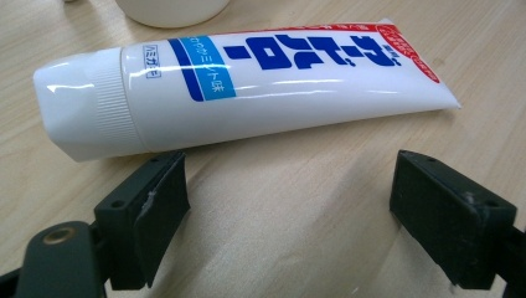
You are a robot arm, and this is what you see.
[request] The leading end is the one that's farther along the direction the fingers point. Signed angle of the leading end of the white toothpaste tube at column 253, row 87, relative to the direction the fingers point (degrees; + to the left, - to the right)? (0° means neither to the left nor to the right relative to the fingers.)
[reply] -73
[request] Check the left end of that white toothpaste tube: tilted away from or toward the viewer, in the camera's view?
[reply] Toward the viewer
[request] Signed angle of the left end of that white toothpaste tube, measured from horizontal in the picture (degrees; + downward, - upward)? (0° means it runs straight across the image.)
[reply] 7
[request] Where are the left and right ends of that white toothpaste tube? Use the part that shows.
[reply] column 41, row 114 and column 462, row 61
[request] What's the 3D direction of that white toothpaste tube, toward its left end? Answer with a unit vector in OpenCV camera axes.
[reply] [-0.95, 0.18, -0.26]
